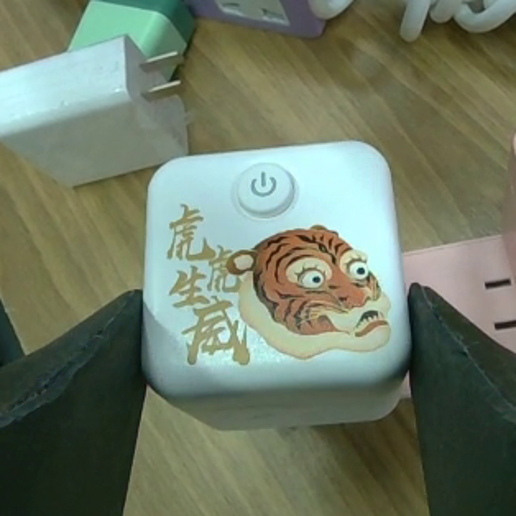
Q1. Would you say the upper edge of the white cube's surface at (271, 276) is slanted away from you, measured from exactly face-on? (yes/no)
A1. Yes

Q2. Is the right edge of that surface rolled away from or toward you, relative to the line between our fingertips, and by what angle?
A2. 4 deg toward

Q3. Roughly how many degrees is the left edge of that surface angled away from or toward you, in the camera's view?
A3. 8 deg away

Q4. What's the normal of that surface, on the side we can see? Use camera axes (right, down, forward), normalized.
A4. x=-0.15, y=-0.36, z=-0.92

